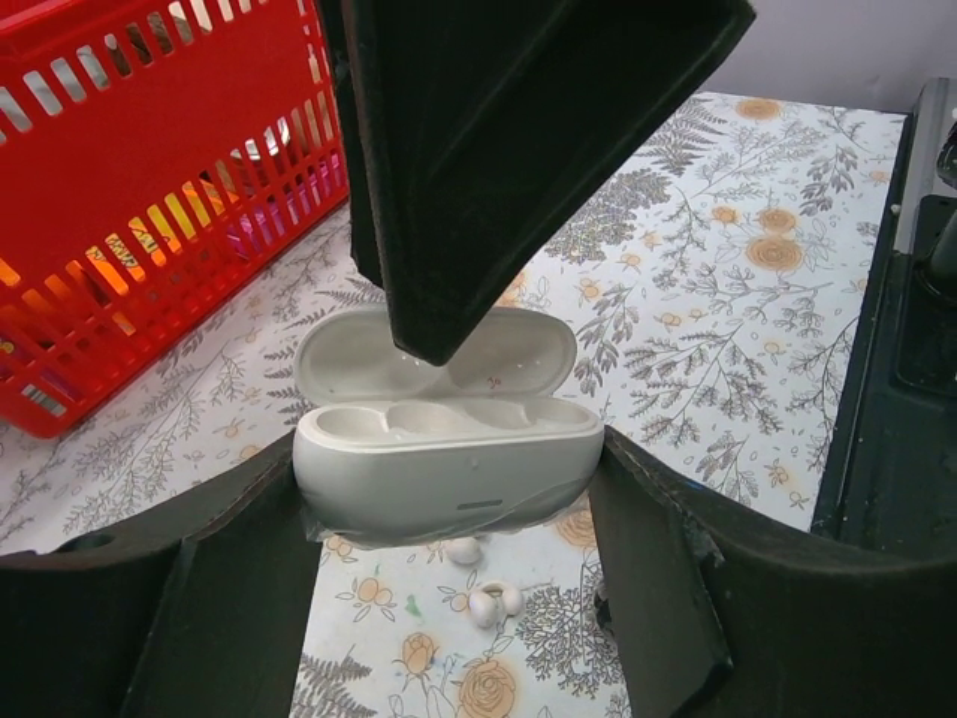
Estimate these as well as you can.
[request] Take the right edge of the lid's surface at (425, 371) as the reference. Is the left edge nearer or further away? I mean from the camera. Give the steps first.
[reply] Normal (right, down, forward): (0.38, 0.18, -0.91)
Result: nearer
